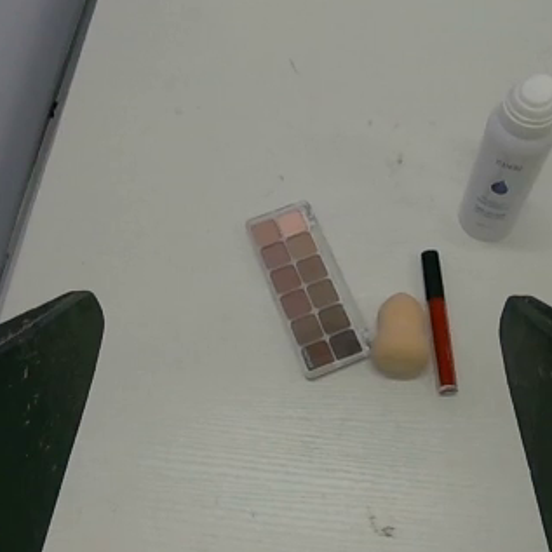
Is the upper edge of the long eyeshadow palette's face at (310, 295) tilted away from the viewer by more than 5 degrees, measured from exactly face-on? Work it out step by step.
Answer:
Normal (right, down, forward): (-0.09, -0.41, -0.91)
Result: Yes
